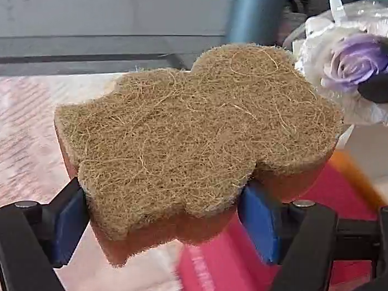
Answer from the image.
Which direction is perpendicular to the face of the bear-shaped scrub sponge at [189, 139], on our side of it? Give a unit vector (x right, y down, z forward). (0.09, -0.61, -0.79)
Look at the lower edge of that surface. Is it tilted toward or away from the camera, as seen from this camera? toward
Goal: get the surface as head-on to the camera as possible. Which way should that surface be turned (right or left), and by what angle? turn it 6° left
